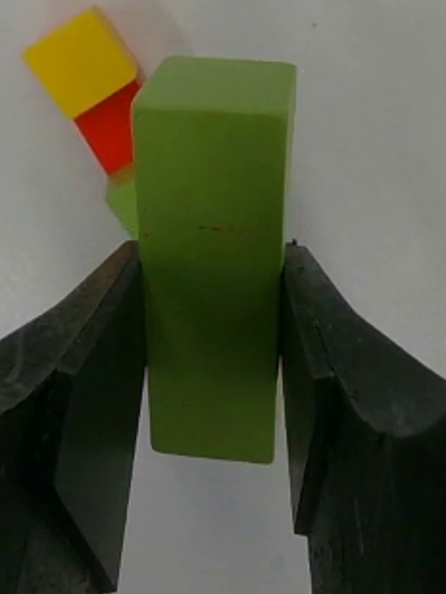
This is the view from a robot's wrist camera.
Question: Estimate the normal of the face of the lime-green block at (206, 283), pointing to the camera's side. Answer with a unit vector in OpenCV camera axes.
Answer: x=-0.10, y=0.58, z=-0.81

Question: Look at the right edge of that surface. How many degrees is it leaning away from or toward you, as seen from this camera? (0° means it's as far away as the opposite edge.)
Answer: 8° toward.

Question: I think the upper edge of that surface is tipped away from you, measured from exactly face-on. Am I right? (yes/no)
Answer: No.

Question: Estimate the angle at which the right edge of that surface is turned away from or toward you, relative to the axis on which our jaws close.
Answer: 4° toward.

